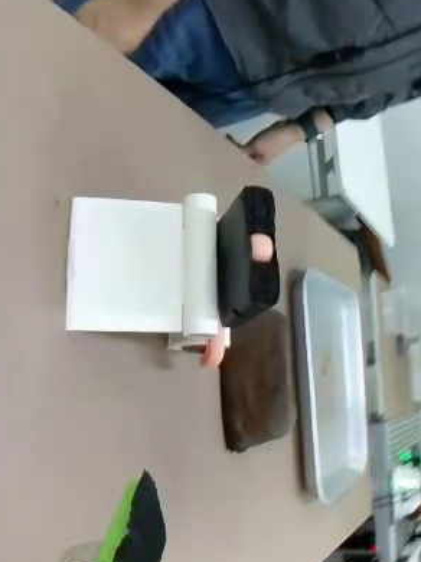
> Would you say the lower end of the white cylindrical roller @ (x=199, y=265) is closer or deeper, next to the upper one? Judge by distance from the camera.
Closer
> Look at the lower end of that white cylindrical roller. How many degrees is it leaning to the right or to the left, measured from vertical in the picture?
1 deg left
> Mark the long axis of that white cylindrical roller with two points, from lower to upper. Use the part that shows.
(x=199, y=336) and (x=200, y=193)
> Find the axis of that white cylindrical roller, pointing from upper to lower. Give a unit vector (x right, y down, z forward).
(0.00, 0.97, -0.22)
